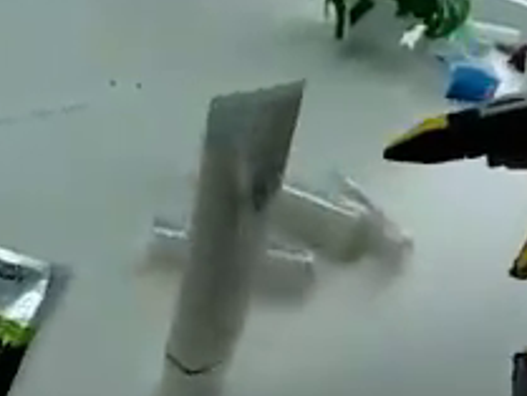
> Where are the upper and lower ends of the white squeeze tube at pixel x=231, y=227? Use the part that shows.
x=260, y=73 and x=198, y=379
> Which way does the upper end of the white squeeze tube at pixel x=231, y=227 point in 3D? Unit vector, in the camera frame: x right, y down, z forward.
x=0.18, y=-0.85, z=-0.50
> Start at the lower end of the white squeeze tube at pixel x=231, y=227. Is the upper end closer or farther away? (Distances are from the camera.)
closer
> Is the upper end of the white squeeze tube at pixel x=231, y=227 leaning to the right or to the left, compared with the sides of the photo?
right
